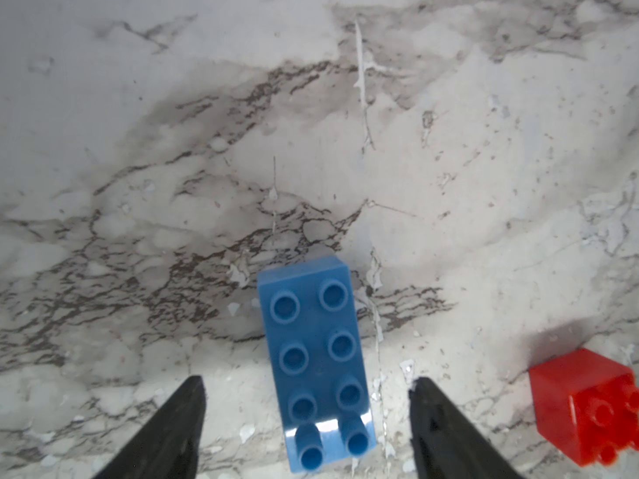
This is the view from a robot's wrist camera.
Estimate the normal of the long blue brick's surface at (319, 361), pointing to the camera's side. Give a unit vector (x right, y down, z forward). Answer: (0.18, 0.09, -0.98)
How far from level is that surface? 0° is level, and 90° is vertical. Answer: 2 degrees.
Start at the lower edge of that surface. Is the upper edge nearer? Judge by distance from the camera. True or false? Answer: True.
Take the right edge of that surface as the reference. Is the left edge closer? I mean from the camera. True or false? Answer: True.
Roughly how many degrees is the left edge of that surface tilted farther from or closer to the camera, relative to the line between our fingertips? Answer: 7 degrees closer to the camera.
